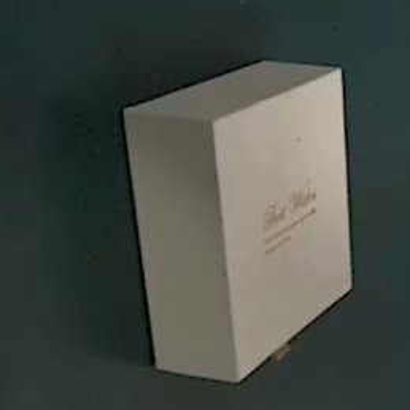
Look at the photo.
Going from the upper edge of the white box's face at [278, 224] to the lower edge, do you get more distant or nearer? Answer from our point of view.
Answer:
More distant
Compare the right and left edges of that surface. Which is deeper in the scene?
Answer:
Right
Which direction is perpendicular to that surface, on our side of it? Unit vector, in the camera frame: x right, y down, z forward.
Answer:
(0.82, 0.09, -0.56)
